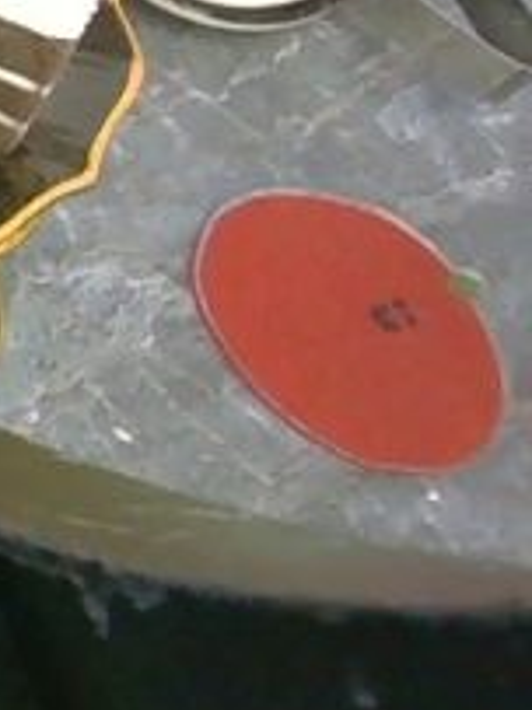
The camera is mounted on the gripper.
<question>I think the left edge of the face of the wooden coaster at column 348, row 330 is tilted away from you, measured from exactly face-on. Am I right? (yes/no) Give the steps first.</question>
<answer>Normal (right, down, forward): x=0.52, y=-0.39, z=-0.76
Result: No.</answer>
